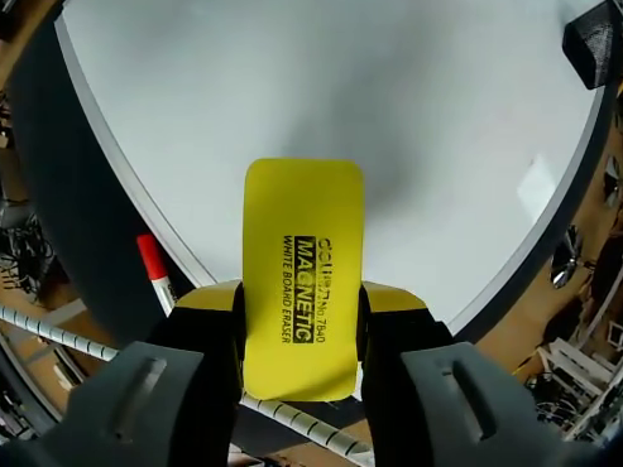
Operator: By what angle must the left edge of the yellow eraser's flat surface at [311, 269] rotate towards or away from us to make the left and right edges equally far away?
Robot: Turn it 5° away from us
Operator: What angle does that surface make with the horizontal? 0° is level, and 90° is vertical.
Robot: 15°
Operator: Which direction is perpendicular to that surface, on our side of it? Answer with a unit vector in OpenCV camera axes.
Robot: [0.09, -0.04, -1.00]
